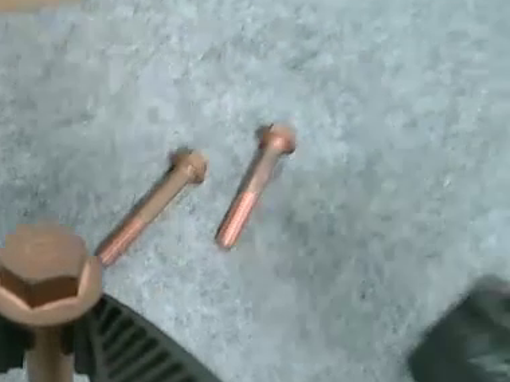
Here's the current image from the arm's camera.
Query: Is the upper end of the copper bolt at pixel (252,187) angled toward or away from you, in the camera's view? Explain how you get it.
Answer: Ends: upper (284,125); lower (221,246)
Axis, lower to upper (right, down, forward): [0.40, -0.80, 0.45]
Result: Away from me
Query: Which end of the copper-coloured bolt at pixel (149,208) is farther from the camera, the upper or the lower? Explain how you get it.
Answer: Ends: upper (201,153); lower (99,261)
Axis, lower to upper (right, down, forward): [0.55, -0.66, 0.51]
Result: The upper end
